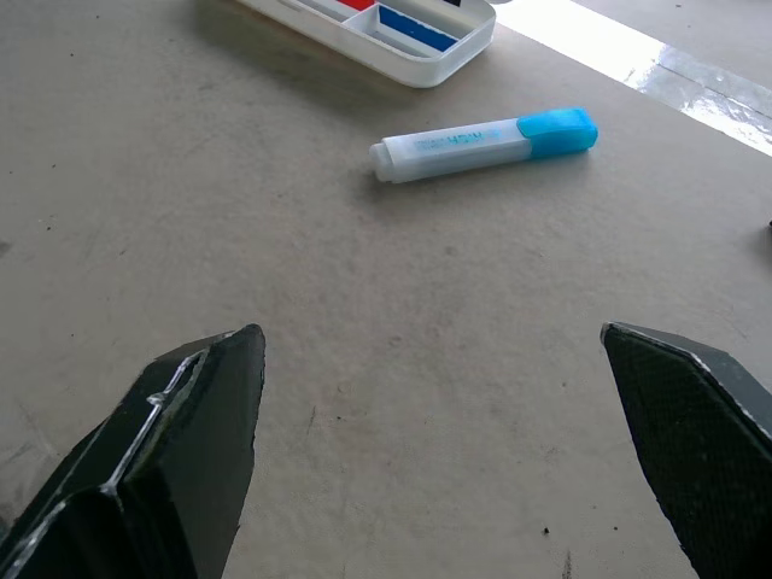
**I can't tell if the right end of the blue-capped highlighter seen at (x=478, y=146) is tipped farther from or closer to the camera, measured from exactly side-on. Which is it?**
Farther.

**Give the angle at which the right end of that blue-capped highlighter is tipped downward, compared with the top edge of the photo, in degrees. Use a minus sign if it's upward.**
-10

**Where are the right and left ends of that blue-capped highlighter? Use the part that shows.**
(x=597, y=126) and (x=371, y=164)

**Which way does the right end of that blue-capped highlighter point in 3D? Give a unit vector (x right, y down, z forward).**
(0.95, -0.22, 0.20)

